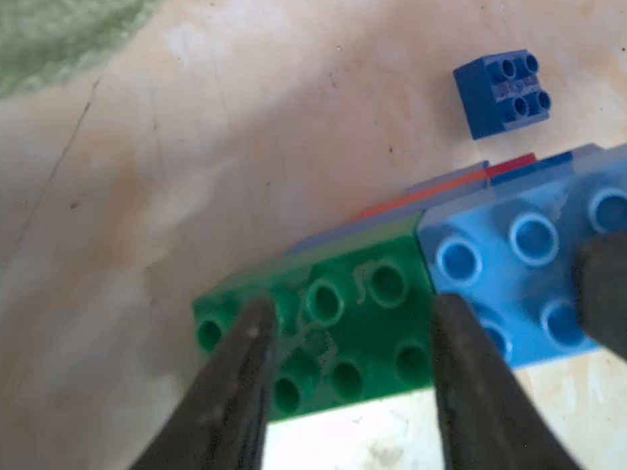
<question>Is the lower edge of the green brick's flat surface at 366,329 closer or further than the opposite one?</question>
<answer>further</answer>
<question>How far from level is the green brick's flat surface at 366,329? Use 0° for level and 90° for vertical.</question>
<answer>49 deg</answer>
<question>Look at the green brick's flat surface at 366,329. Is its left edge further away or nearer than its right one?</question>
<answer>further away</answer>
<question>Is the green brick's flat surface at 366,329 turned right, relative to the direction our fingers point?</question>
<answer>no</answer>
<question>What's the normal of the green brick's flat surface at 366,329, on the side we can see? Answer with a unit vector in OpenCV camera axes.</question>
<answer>[-0.38, 0.27, -0.88]</answer>
